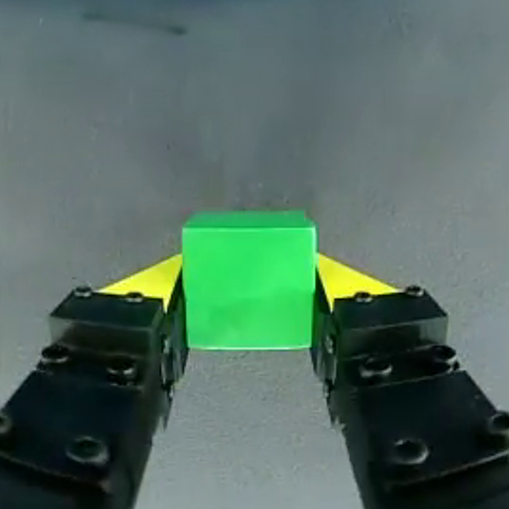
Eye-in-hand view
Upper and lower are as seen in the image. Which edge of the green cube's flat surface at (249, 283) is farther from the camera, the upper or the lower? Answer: lower
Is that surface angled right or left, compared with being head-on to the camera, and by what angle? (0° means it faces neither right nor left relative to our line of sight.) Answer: 2 degrees left
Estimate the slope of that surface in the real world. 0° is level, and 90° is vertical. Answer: 5 degrees
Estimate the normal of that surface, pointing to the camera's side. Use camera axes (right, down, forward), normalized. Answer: (-0.01, 0.29, -0.96)
